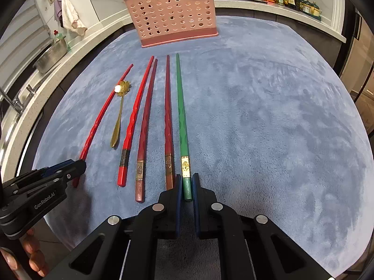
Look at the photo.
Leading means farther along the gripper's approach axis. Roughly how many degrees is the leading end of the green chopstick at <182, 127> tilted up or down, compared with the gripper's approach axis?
46 degrees up.
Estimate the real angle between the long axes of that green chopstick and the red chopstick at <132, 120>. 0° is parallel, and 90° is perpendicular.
4 degrees.
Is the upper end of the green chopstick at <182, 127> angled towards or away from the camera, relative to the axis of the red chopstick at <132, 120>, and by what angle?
1 degree away.
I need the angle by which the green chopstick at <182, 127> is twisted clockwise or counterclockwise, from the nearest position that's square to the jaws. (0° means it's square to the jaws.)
6 degrees counterclockwise.
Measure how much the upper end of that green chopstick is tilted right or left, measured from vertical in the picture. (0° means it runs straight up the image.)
4 degrees left.
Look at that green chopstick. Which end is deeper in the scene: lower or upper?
Upper.
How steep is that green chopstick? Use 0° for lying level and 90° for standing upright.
1 degree.
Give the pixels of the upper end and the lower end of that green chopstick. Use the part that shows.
<177, 53> and <188, 201>
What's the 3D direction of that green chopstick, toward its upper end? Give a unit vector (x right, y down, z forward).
x=-0.07, y=-0.86, z=0.51
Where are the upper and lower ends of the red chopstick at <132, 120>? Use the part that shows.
<153, 55> and <120, 186>
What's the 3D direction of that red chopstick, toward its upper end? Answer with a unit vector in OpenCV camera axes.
x=0.00, y=-0.87, z=0.49
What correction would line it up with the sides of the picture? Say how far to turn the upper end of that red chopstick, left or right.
Turn it 14 degrees left.
